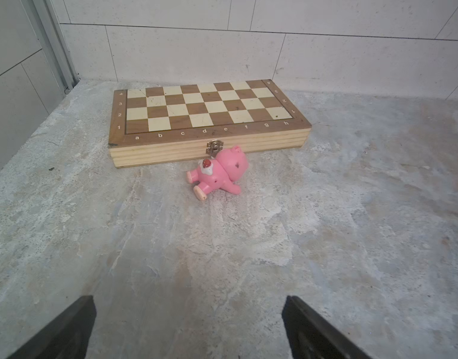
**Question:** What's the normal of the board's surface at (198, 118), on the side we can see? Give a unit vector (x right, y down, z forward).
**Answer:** (0.18, -0.66, -0.73)

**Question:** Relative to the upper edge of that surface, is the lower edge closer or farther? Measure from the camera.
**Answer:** Closer

